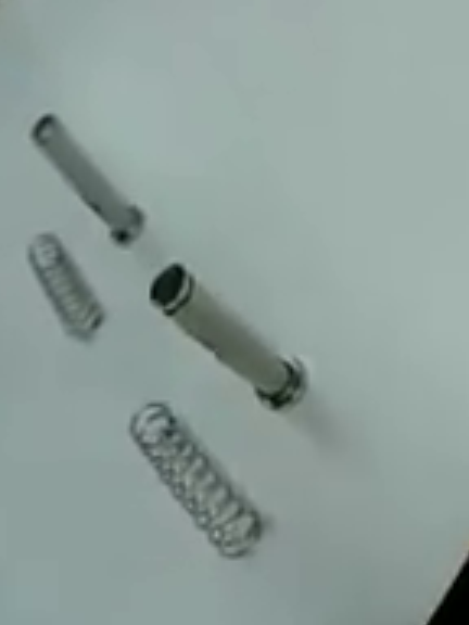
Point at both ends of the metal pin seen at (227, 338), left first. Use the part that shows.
(157, 276) and (300, 397)

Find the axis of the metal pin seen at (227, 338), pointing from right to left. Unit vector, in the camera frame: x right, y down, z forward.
[-0.54, -0.46, -0.71]

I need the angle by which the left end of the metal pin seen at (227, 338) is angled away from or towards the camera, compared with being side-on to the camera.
47 deg towards

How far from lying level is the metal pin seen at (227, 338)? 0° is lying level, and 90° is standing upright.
87 deg

